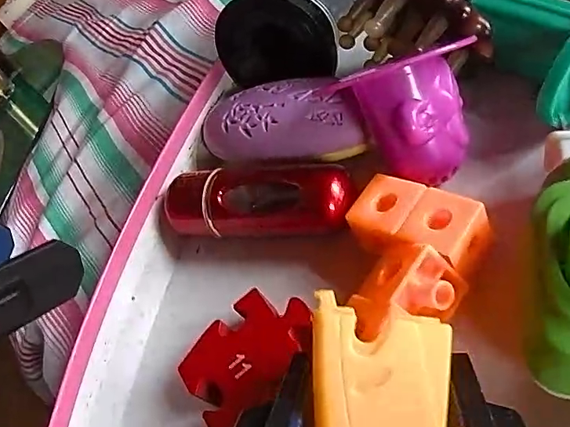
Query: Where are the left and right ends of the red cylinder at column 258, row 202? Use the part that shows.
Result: column 161, row 205 and column 356, row 200
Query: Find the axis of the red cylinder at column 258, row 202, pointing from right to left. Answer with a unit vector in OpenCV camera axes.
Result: (-0.93, 0.01, 0.36)
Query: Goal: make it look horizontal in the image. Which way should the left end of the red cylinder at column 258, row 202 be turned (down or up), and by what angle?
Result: turn it up by 2 degrees
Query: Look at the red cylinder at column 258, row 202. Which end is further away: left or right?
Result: left
